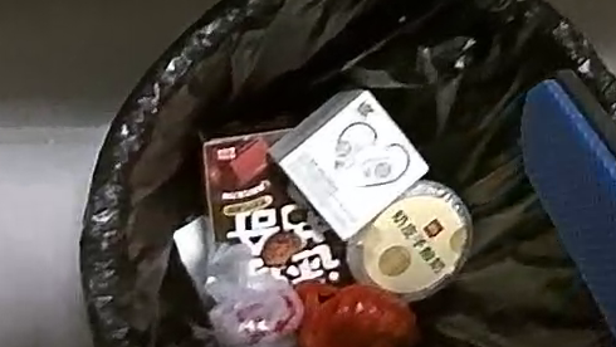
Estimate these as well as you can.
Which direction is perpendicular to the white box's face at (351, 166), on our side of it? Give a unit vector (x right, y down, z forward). (0.23, 0.24, -0.94)
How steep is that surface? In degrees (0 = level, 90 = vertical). 15 degrees
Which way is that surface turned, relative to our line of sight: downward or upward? Down
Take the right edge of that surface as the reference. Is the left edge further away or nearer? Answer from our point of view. Nearer
